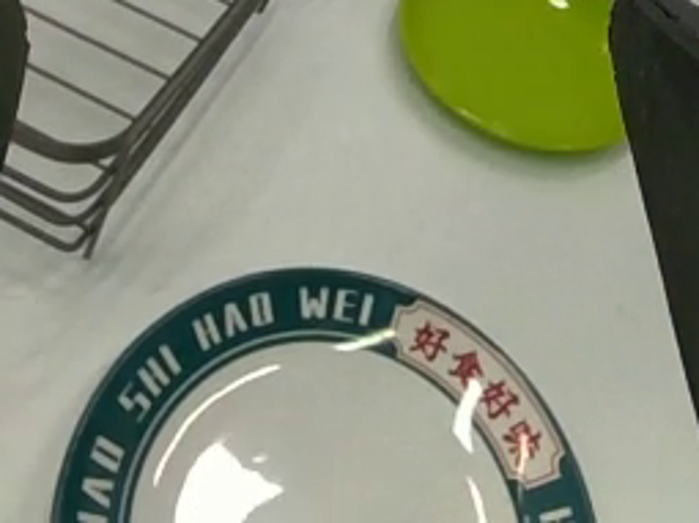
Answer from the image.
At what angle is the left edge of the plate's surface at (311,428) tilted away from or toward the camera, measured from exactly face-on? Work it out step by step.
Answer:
Normal (right, down, forward): x=0.24, y=-0.48, z=-0.84
Result: 13 degrees toward.
